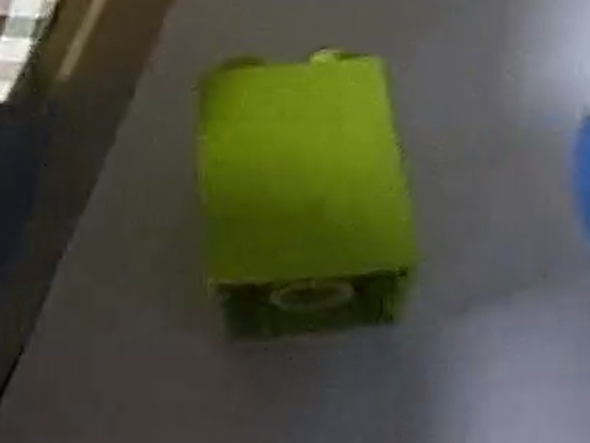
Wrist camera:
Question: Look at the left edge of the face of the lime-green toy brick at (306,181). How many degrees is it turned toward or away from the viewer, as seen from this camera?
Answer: 0 deg

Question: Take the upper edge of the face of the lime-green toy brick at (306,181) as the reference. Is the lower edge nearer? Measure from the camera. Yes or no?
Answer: Yes

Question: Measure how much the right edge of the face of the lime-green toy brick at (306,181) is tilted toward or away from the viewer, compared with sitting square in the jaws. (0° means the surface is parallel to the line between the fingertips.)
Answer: 1 deg toward

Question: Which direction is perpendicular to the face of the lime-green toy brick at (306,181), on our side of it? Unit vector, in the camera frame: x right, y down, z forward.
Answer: x=0.00, y=-0.39, z=-0.92

